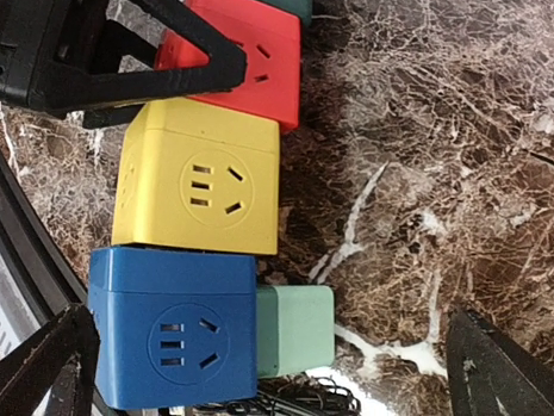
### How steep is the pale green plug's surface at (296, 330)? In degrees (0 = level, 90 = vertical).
51 deg

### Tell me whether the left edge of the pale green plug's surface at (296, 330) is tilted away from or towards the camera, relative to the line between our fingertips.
Towards the camera

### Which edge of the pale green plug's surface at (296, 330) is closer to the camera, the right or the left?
The left edge

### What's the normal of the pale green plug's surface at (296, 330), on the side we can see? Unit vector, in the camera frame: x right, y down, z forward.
[0.52, -0.07, -0.85]

